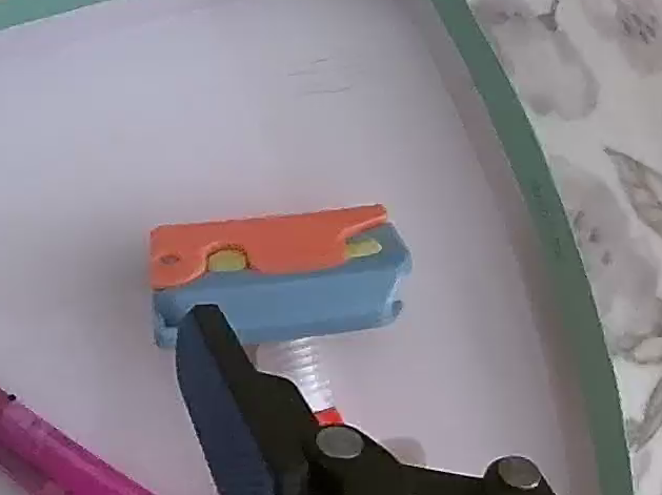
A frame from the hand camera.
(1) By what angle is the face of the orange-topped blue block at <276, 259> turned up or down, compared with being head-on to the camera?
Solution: Up by 49°.
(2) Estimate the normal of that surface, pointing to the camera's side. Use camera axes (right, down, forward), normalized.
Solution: (0.11, -0.76, -0.64)
